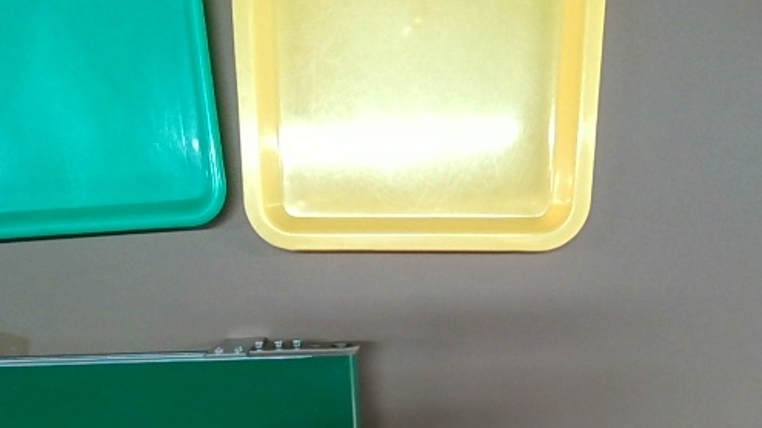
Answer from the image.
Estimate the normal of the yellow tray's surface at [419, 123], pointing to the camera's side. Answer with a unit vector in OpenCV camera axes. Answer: [-0.05, 0.00, -1.00]
